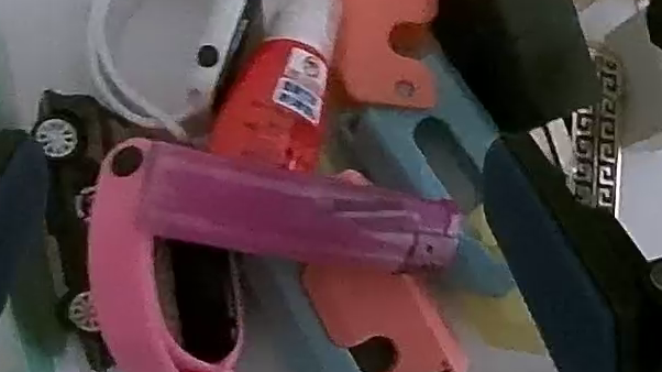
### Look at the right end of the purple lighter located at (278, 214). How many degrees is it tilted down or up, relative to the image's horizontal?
Down by 11 degrees

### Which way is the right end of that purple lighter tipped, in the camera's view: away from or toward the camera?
Away

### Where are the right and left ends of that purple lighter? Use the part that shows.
(459, 244) and (99, 173)

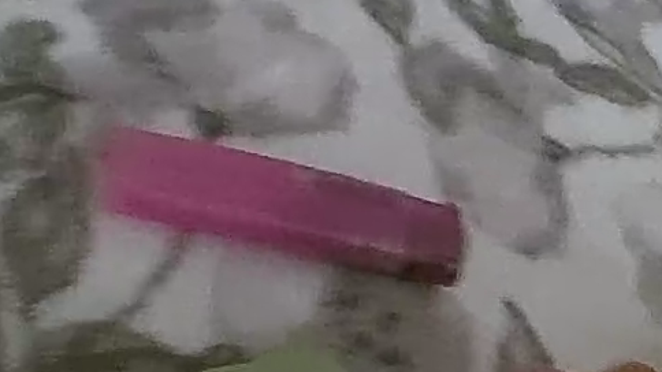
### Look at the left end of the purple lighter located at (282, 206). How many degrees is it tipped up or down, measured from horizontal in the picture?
Up by 14 degrees

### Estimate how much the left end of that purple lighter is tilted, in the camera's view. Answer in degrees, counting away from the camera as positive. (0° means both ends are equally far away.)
-17

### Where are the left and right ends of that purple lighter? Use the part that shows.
(98, 163) and (463, 256)

